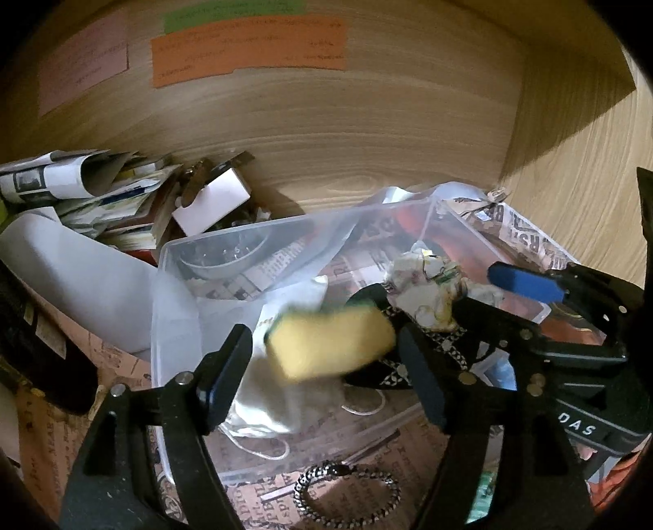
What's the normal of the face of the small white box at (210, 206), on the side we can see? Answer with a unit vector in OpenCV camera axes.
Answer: x=0.31, y=0.43, z=-0.85
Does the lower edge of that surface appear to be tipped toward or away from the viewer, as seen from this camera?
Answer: away
